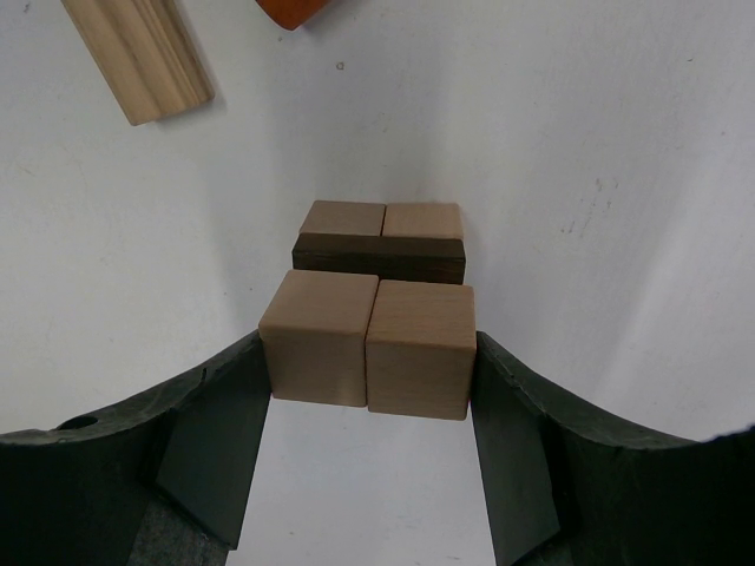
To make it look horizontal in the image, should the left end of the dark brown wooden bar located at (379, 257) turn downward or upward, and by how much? turn it downward by 4 deg
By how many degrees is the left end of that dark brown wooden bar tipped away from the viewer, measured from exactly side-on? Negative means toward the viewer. 4
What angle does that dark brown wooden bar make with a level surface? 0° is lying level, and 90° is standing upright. 1 deg
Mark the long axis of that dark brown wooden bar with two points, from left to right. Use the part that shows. (293, 250) and (465, 264)
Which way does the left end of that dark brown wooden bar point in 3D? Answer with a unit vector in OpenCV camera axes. [-0.99, -0.08, 0.06]
